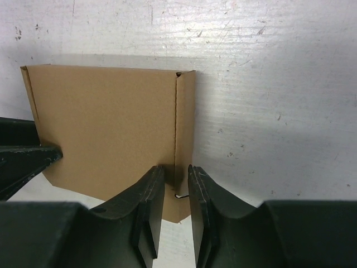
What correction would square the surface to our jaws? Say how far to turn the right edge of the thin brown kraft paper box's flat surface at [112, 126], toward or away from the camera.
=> Turn it away from the camera by 21°.
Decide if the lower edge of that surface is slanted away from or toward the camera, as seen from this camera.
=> Away.
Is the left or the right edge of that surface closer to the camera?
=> Right.
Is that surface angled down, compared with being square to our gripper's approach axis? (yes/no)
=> No.
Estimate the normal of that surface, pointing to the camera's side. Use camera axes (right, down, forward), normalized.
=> [-0.36, 0.32, -0.88]
